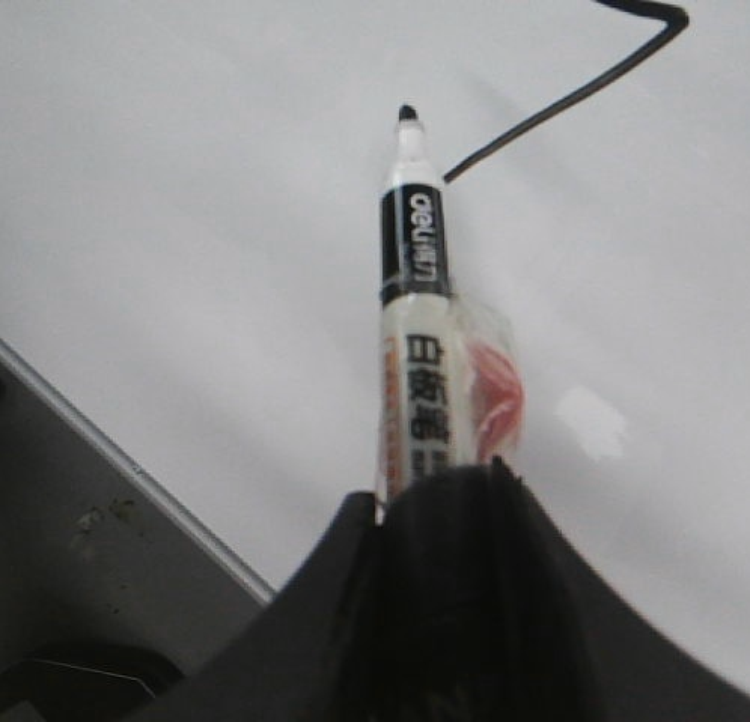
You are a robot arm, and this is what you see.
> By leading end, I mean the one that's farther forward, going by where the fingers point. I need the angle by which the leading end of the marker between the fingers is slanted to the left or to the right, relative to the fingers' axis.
2 deg to the left
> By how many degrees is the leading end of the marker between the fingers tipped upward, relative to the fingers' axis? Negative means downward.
36
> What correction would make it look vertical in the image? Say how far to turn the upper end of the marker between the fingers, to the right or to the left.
turn it 2 deg to the right
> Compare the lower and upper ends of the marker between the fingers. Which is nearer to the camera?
the lower end
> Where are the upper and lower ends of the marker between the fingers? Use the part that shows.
(408, 105) and (421, 500)
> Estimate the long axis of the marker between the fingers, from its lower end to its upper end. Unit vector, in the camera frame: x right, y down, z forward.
(0.00, -0.85, 0.53)
